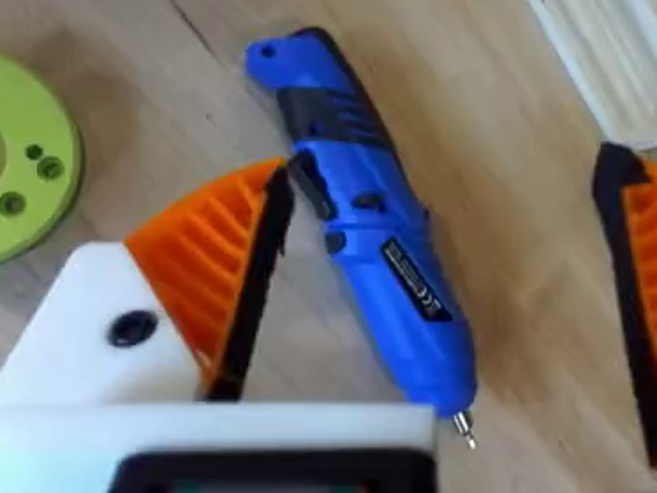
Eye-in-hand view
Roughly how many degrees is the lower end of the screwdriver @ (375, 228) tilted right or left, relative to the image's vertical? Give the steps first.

Ends: lower (466, 437); upper (288, 28)
Result: 23 degrees right

